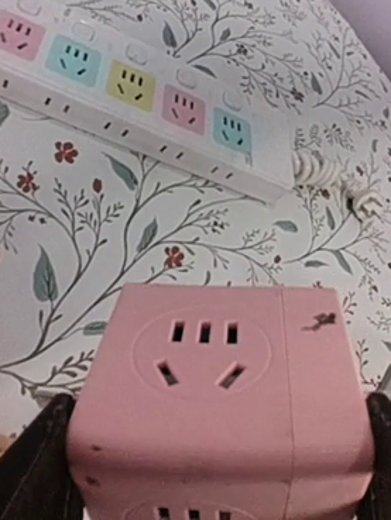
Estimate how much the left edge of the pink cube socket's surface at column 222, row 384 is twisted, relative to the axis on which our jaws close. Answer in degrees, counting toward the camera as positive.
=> 1
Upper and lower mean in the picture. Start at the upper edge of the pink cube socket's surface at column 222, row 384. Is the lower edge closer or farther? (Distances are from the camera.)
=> Closer.
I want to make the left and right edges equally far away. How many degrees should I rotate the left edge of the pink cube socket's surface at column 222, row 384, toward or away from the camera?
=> Turn it 2° away from the camera.
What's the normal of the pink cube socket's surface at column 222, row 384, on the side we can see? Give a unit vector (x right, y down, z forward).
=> x=0.00, y=-0.83, z=-0.56
